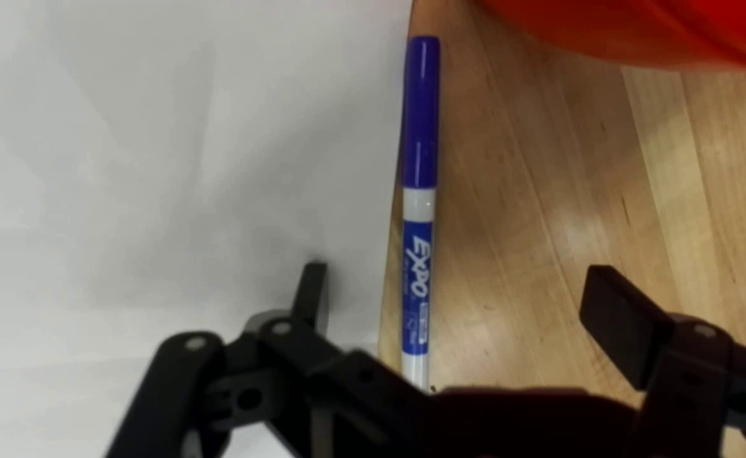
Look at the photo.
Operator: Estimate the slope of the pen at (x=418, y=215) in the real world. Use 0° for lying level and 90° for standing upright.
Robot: 0 degrees
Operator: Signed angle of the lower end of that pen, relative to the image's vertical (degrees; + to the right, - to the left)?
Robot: -1
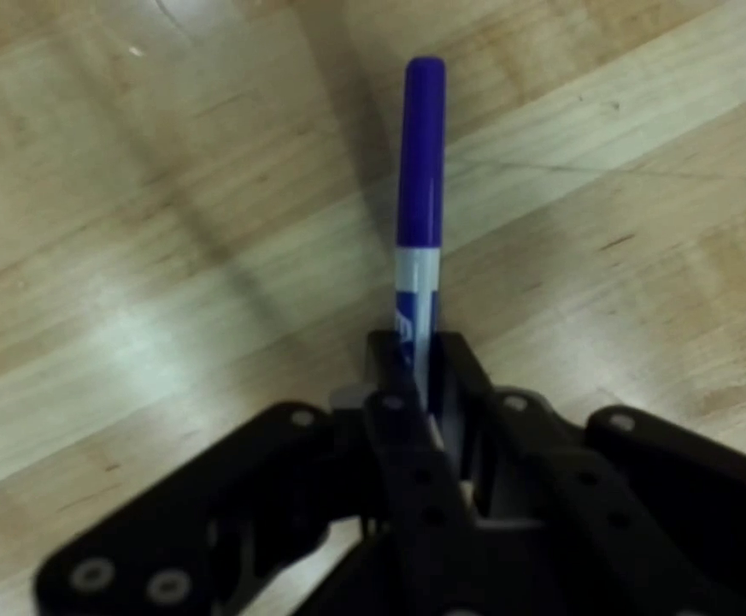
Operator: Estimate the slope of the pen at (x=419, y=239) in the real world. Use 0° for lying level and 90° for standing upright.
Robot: 0 degrees
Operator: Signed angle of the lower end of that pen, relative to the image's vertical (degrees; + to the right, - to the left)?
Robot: -2
